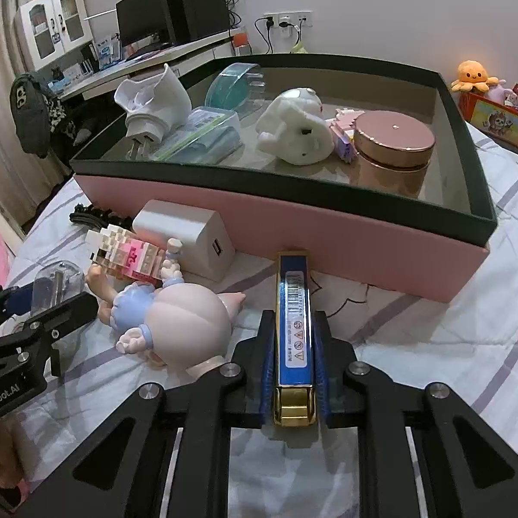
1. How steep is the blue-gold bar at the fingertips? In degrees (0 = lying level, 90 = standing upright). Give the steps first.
Ends: lower <295, 426>; upper <293, 251>
Axis, upper to lower (right, down, forward): [-0.06, 0.82, -0.57]
Up: [-0.18, -0.55, -0.81]
Result: 2°
